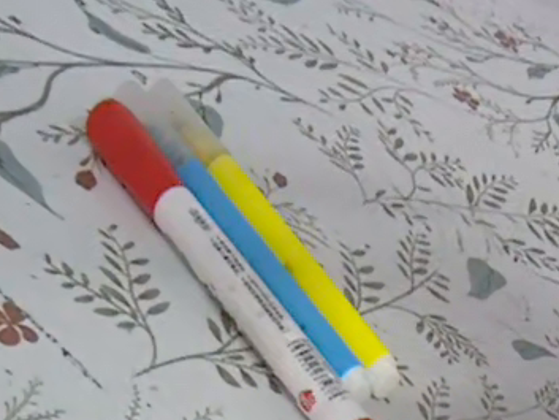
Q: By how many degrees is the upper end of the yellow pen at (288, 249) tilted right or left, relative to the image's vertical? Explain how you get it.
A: Ends: upper (159, 88); lower (399, 388)
Result: 39° left
